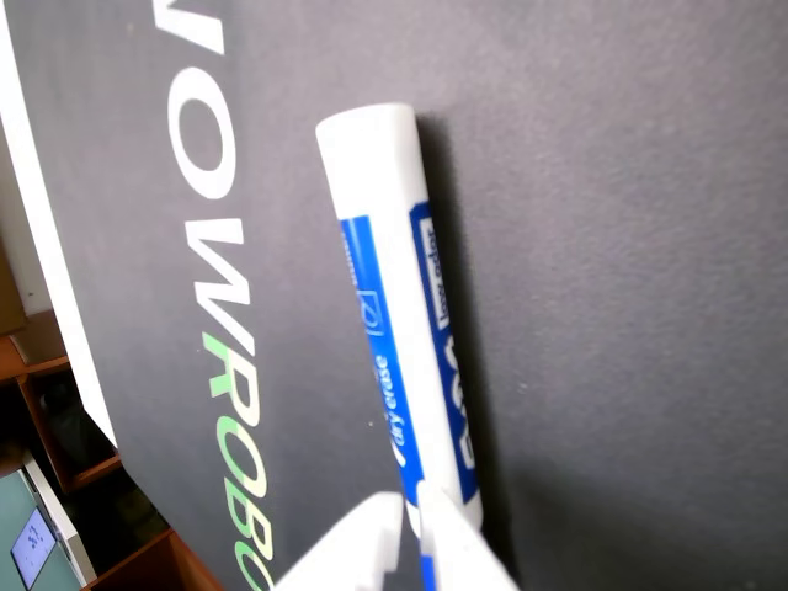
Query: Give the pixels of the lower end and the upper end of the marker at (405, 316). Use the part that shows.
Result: (451, 534) and (360, 108)
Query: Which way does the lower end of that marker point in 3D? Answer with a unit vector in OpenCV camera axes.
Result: x=0.21, y=0.96, z=0.20
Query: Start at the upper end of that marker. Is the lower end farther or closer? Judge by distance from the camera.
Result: Farther
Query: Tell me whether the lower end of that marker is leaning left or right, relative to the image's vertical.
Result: Right
